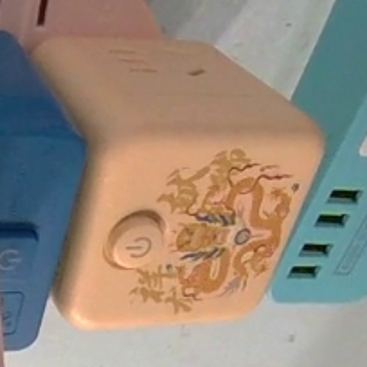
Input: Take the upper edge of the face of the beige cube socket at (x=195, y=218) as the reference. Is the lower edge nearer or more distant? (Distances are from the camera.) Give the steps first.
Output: Normal (right, down, forward): (0.46, 0.49, -0.74)
Result: More distant
